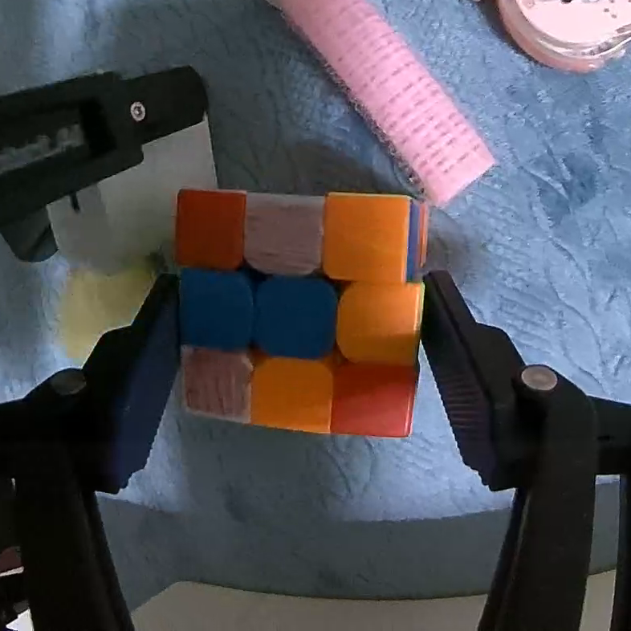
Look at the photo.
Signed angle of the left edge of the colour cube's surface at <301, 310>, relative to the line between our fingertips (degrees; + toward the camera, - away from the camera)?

-11

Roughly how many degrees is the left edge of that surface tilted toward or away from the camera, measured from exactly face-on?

11° away from the camera.

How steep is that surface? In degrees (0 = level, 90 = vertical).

11°.

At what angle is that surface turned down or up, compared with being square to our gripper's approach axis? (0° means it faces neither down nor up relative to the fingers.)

22° up.

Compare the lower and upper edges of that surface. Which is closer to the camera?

The upper edge.

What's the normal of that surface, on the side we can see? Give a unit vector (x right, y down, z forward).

x=-0.16, y=0.20, z=-0.97

